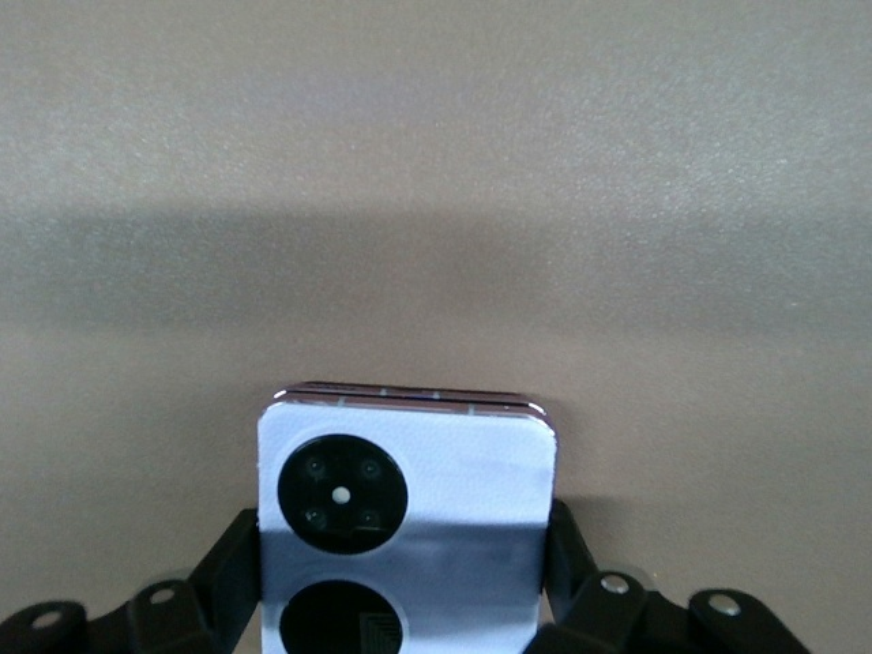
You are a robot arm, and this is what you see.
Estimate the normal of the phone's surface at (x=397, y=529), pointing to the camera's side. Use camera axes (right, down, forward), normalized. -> [-0.01, 0.14, -0.99]
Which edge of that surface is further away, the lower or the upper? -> lower
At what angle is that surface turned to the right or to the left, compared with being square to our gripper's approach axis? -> left by 1 deg
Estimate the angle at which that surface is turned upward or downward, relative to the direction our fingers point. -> down by 2 deg
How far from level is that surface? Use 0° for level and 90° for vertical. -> 3 deg
